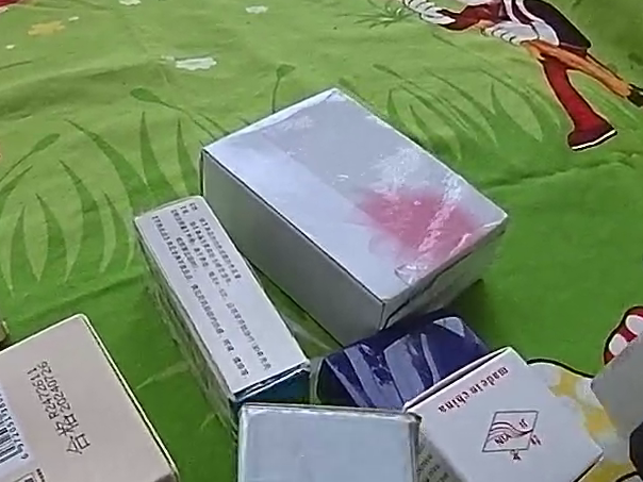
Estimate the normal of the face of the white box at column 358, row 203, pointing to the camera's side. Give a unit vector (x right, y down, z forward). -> [0.13, -0.68, -0.72]
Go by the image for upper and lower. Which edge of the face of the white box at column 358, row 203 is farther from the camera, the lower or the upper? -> upper
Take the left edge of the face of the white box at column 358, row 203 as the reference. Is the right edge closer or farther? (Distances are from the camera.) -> farther
